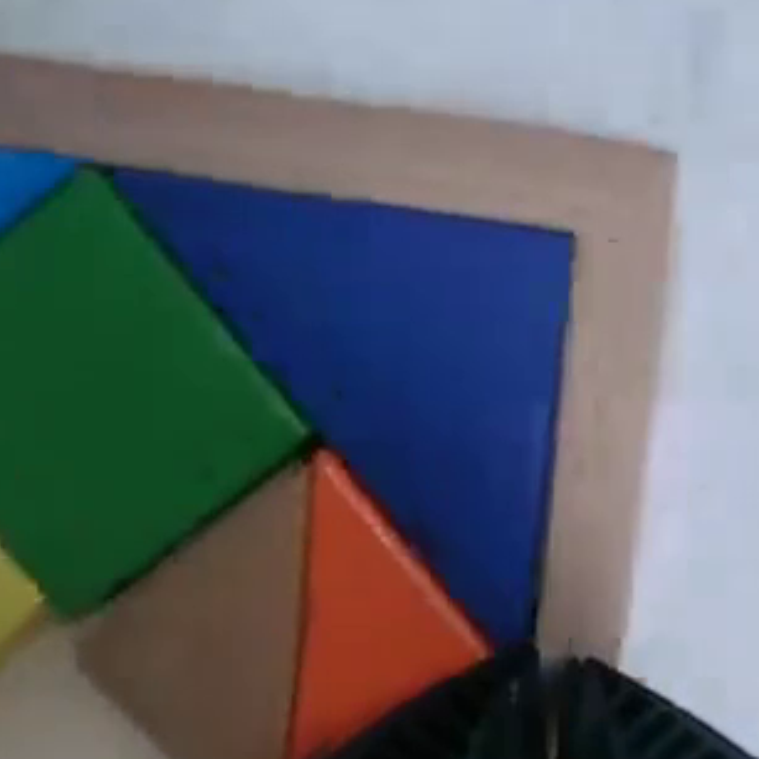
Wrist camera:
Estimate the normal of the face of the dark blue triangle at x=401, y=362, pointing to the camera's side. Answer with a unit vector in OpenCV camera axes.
x=-0.22, y=0.07, z=-0.97
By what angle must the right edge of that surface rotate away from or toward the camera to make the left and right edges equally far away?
turn it 11 deg away from the camera
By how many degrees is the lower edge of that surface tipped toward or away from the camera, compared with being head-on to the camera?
3 deg away
